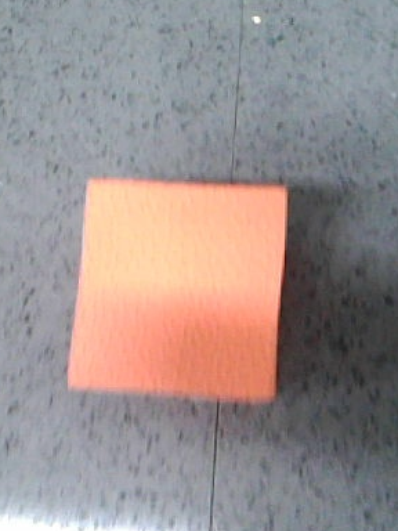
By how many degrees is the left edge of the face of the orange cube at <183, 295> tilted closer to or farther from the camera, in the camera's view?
5° farther from the camera
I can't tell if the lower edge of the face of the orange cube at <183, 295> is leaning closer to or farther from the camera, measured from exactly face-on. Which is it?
closer to the camera
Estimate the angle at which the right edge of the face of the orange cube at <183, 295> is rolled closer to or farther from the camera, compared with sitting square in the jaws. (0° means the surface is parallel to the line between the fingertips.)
5° closer to the camera
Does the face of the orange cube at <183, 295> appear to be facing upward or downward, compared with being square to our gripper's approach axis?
upward
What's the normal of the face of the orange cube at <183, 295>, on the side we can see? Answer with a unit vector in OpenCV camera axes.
(-0.07, -0.18, -0.98)
